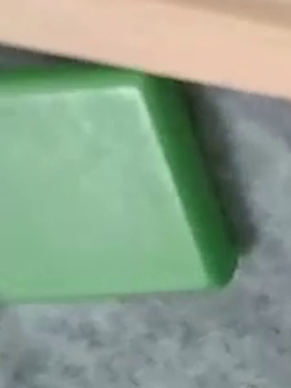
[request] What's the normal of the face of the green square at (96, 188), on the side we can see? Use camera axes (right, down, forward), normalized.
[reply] [-0.38, 0.48, -0.79]
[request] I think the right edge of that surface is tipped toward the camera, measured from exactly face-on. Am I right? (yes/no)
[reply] Yes.
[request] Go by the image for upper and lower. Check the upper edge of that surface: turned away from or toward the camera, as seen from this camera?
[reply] Toward the camera.
